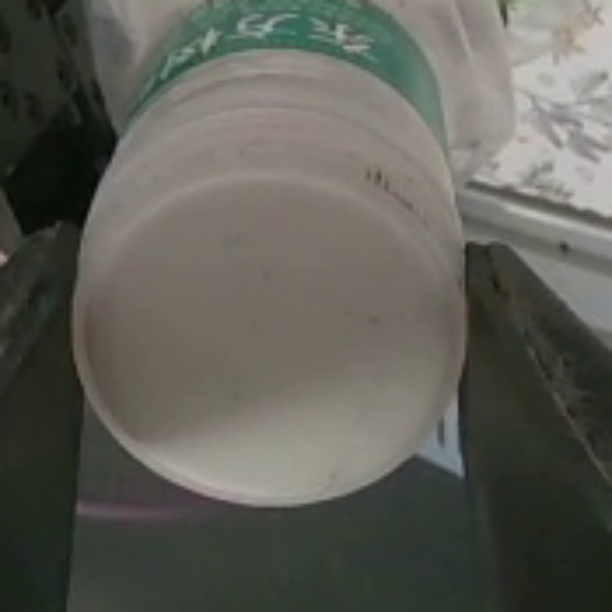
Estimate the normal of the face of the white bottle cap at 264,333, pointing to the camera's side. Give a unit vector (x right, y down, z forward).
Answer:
x=0.02, y=0.43, z=-0.90
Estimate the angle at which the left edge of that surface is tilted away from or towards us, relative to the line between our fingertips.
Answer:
1° towards us
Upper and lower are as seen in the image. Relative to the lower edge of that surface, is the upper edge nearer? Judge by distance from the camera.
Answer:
Yes
